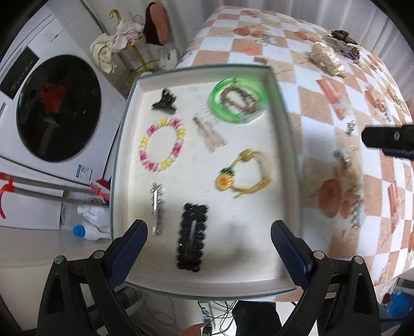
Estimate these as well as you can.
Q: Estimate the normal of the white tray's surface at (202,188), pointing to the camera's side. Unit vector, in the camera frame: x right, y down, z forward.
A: x=-0.12, y=-0.25, z=-0.96
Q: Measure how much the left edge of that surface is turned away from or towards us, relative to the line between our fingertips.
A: Away by 7 deg
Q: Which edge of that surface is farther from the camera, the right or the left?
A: Left
